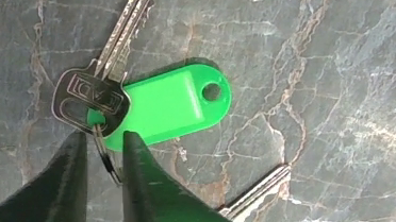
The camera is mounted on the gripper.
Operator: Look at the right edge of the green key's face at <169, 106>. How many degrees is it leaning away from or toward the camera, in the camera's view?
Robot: 5 degrees away
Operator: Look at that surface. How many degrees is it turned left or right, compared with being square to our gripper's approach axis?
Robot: 4 degrees left
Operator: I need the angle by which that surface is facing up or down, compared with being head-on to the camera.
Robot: 21 degrees down
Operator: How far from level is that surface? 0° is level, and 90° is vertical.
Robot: 9 degrees
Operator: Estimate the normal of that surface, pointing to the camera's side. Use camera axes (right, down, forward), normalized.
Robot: (0.13, 0.36, -0.92)
